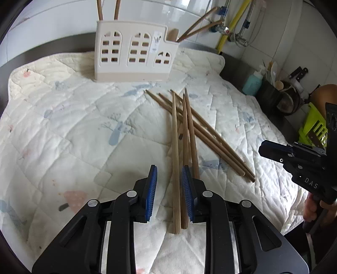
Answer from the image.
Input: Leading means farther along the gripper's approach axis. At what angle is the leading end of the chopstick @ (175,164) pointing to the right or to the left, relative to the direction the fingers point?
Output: 0°
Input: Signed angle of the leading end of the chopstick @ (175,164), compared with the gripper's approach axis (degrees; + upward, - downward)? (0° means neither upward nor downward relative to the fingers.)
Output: 34
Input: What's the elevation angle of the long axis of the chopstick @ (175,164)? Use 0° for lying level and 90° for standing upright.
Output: 1°
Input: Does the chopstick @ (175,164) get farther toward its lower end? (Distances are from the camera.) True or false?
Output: false
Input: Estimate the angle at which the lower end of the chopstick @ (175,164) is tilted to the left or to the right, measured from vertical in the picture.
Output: 1° right
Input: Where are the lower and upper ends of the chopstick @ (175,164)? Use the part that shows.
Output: (177,234) and (173,92)
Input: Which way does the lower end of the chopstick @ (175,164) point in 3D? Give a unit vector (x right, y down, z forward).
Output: x=-0.01, y=0.76, z=-0.65
